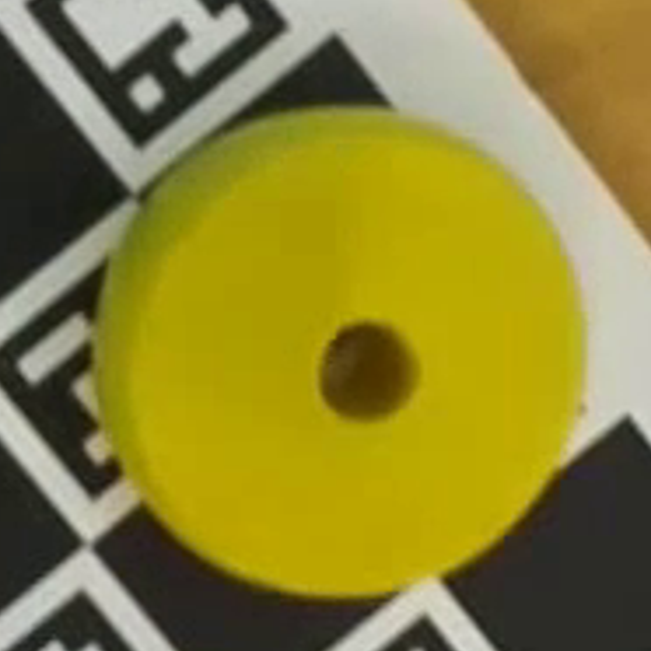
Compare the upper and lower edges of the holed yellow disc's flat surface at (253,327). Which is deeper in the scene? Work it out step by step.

Normal (right, down, forward): [0.30, 0.24, -0.92]
Result: The lower edge

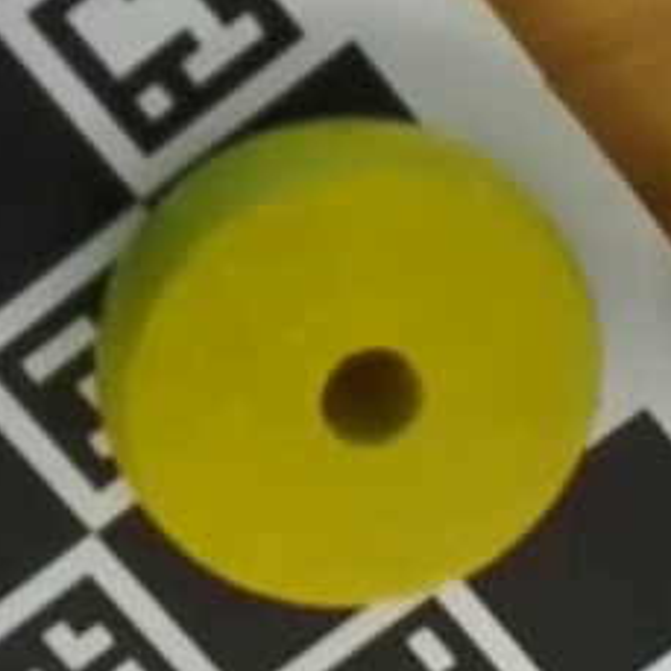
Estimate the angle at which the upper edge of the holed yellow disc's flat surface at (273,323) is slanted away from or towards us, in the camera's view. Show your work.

Normal (right, down, forward): [0.24, 0.43, -0.87]
Result: Towards us by 26 degrees

